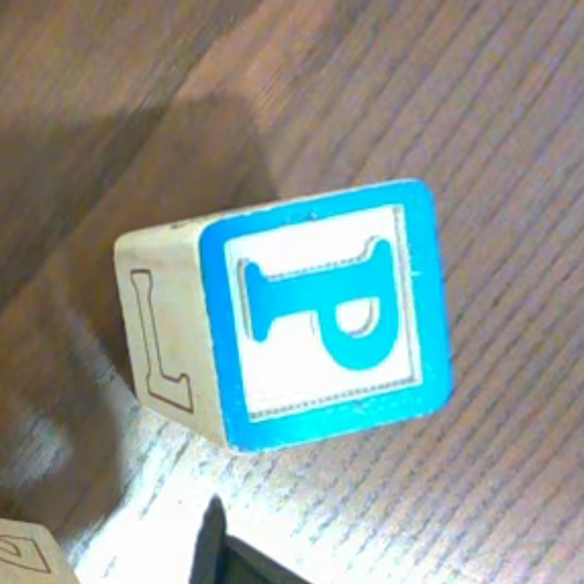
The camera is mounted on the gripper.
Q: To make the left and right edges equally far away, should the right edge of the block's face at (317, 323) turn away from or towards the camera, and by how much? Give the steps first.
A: Normal (right, down, forward): x=0.52, y=0.03, z=-0.85
Result: turn it 33° towards the camera
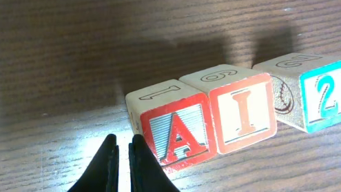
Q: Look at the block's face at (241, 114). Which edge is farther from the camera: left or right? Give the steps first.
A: Normal (right, down, forward): x=0.37, y=0.20, z=-0.91
Result: right
